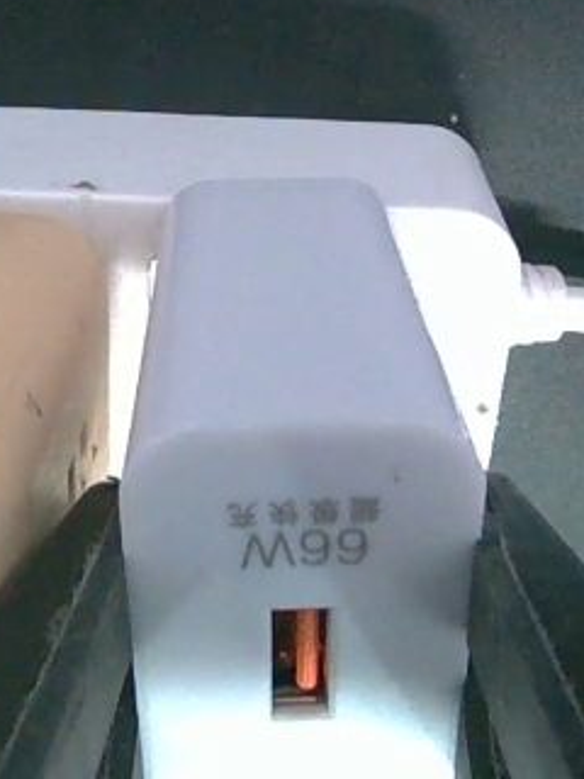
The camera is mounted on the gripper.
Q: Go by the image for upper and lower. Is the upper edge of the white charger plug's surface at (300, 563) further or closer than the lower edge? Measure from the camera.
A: closer
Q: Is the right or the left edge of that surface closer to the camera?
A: left
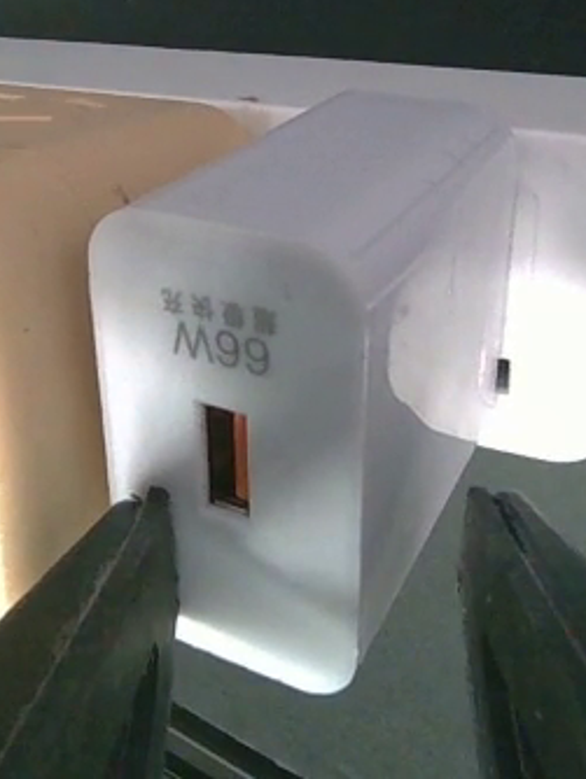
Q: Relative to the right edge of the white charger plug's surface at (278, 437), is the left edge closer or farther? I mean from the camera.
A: farther
